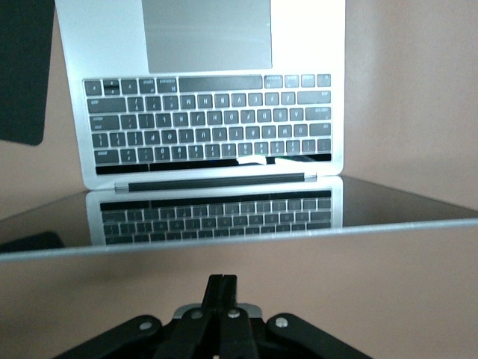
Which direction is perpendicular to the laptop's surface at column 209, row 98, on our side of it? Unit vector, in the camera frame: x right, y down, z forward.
[0.09, 0.16, -0.98]
